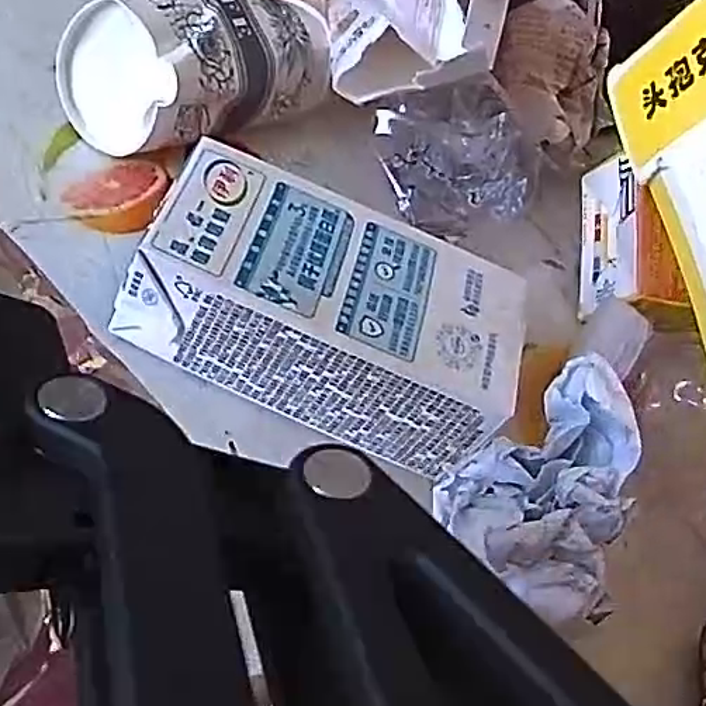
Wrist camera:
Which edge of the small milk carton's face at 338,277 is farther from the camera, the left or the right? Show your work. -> Normal (right, down, forward): [0.40, -0.53, -0.75]
Result: right
